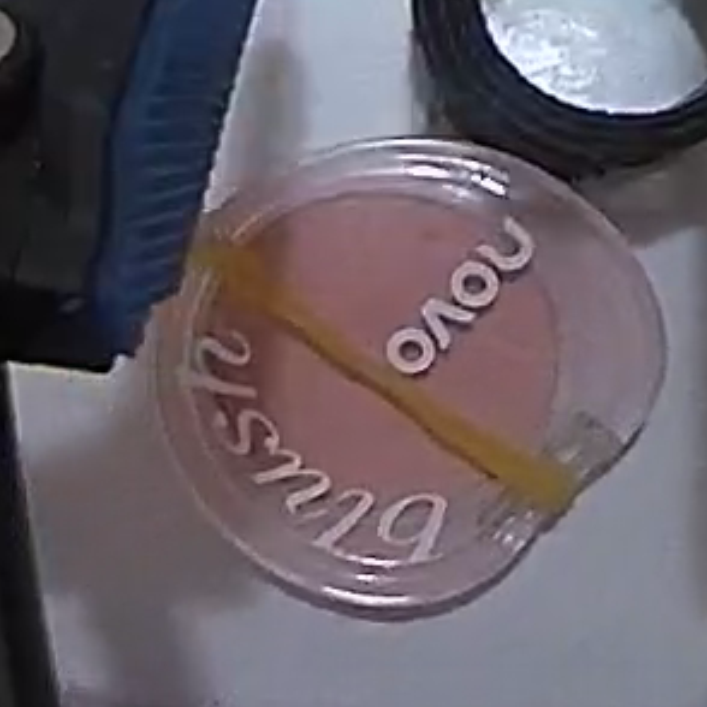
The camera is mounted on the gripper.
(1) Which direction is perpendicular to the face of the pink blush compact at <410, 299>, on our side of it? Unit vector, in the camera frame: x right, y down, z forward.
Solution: x=-0.03, y=0.17, z=-0.99
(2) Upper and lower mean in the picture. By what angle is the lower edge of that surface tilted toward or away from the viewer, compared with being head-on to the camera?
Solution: Away by 8 degrees
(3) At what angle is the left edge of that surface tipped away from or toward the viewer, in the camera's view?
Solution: 0 degrees
